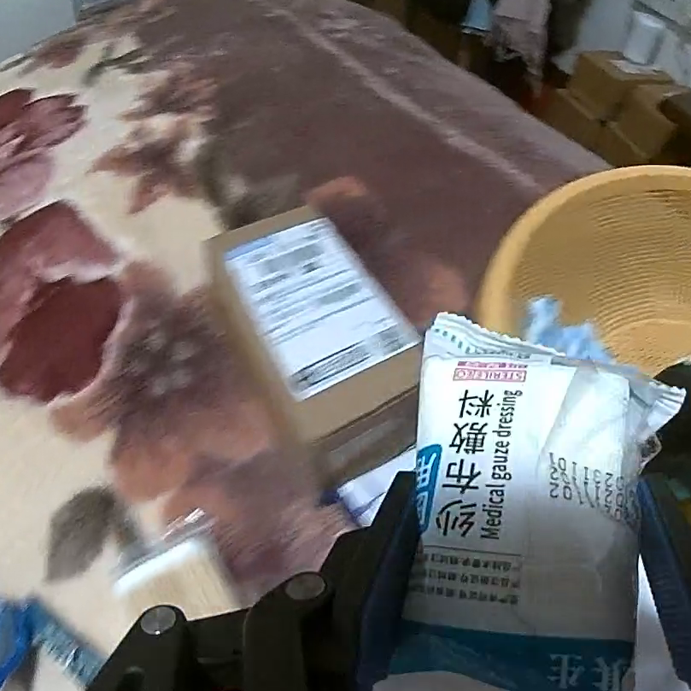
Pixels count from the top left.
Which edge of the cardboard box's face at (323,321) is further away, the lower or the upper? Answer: The upper edge
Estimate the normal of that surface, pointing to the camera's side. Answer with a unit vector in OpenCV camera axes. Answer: x=-0.02, y=-0.61, z=-0.79
